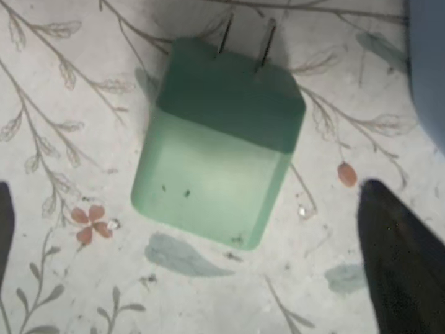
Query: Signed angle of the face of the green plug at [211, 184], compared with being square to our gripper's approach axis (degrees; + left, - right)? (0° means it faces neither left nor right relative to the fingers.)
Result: 5
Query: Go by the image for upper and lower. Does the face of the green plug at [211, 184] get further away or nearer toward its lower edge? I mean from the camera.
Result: Further away.
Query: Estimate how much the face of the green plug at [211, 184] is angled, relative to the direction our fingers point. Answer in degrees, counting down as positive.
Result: -13
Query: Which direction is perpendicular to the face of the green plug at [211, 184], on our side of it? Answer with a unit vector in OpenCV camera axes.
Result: (0.01, 0.61, -0.79)
